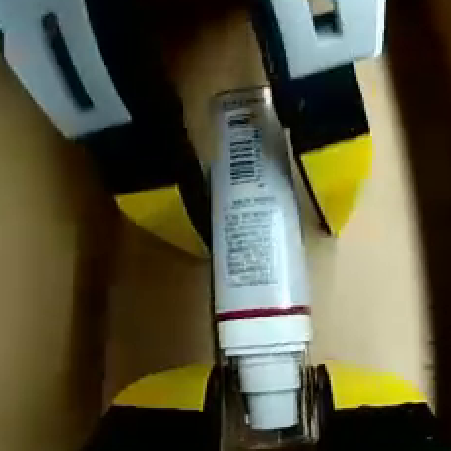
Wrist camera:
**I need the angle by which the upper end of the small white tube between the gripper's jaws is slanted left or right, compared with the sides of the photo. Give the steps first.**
Ends: upper <241, 89>; lower <274, 431>
Result: left by 5°

